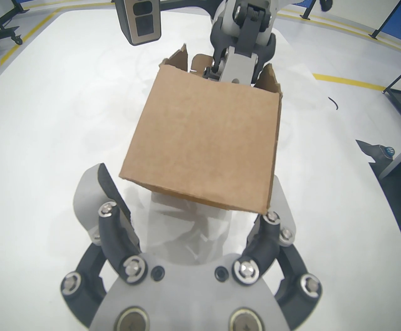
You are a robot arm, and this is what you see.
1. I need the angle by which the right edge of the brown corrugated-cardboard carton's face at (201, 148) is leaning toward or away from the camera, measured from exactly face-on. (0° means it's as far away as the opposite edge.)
5 deg away
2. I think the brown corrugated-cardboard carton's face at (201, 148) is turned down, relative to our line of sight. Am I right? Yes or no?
no
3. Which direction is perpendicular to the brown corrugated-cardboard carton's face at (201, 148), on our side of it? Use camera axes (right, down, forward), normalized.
x=0.08, y=-0.25, z=-0.96
